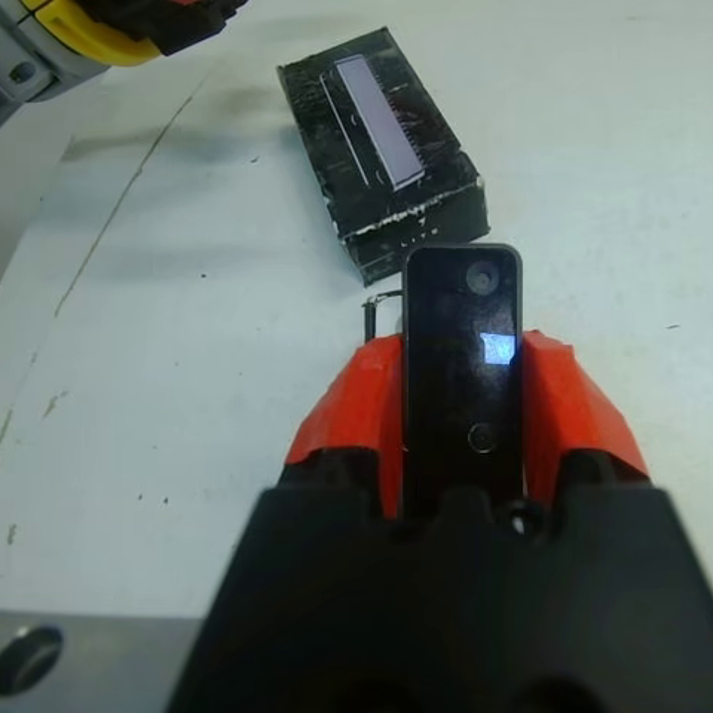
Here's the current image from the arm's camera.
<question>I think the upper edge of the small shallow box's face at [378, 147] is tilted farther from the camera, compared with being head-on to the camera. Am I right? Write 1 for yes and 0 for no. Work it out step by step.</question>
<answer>Normal (right, down, forward): (-0.28, -0.44, -0.85)
Result: 1</answer>
